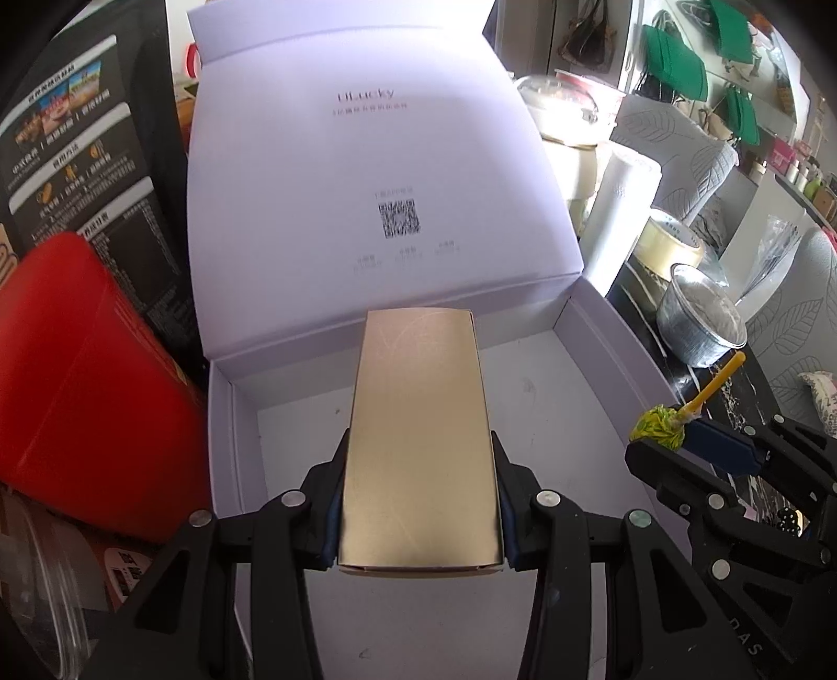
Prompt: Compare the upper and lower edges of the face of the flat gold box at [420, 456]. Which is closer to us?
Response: lower

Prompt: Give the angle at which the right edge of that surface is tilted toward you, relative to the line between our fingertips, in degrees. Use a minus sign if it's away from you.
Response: 0

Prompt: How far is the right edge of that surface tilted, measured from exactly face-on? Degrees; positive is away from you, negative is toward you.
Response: 1

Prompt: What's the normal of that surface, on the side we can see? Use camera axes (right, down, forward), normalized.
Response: x=0.01, y=-0.69, z=-0.73

